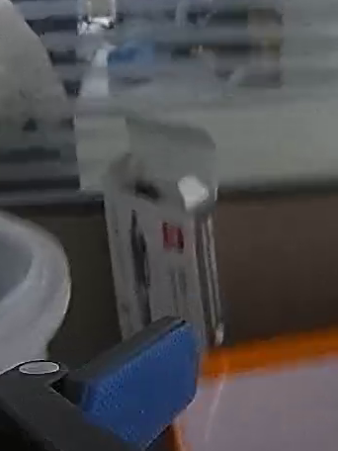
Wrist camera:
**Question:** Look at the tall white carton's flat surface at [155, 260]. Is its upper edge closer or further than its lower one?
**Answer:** closer

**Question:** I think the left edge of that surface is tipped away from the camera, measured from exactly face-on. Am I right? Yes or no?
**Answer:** yes

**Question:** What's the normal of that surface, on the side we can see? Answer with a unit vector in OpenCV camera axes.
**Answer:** [-0.69, 0.32, -0.65]

